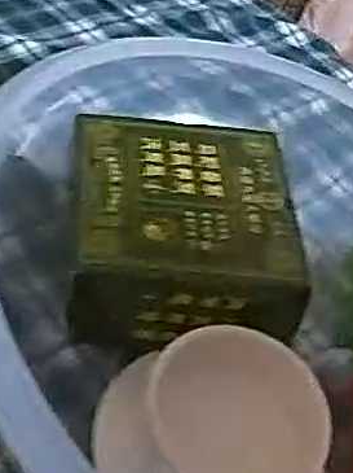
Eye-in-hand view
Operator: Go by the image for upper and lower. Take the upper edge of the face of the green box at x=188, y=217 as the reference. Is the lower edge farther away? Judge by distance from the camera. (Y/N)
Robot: N
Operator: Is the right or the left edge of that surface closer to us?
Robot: the left edge
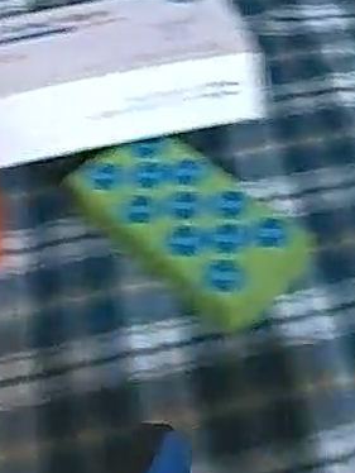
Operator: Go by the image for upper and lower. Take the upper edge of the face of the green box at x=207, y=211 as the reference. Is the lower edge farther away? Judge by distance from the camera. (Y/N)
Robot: N
